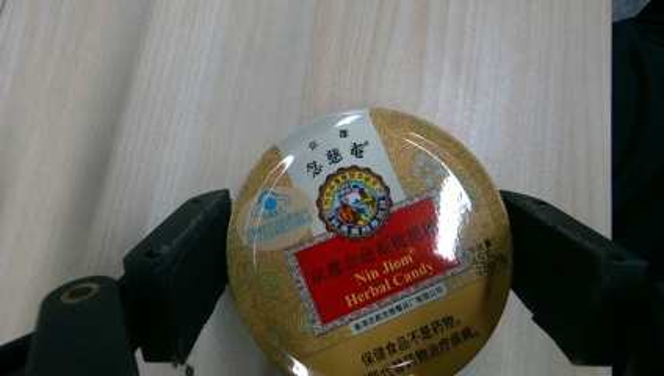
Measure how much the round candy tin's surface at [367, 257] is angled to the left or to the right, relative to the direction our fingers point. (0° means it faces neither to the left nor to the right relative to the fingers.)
1° to the right.
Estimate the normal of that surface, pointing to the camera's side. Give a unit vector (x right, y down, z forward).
[0.02, -0.14, -0.99]
